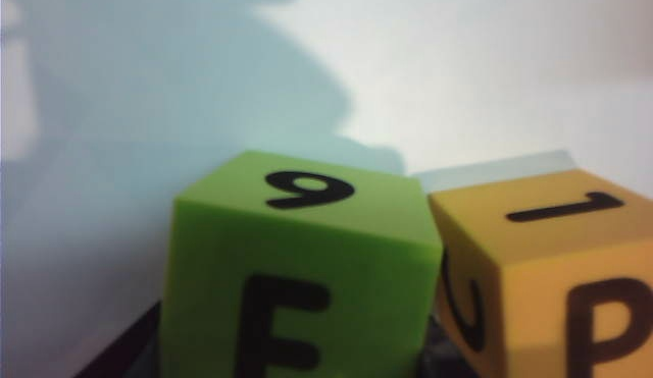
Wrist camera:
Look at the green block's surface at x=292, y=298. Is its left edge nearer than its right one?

no

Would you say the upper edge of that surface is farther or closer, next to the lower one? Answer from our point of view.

closer

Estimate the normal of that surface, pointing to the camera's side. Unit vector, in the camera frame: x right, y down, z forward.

[-0.11, 0.19, -0.98]

